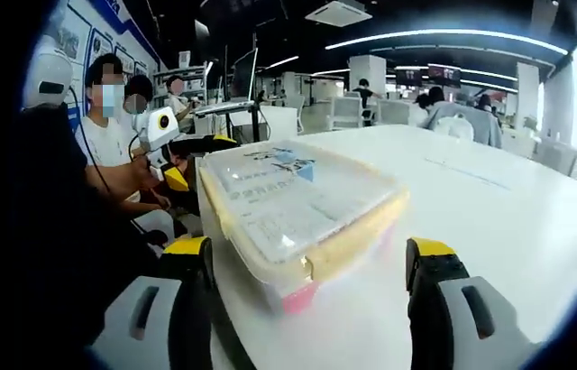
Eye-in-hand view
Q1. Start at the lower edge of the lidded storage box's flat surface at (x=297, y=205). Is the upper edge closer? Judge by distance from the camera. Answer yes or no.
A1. no

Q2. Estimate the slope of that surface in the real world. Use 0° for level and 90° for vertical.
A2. 2 degrees

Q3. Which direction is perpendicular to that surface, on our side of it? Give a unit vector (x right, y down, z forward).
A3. x=-0.03, y=-0.87, z=-0.49

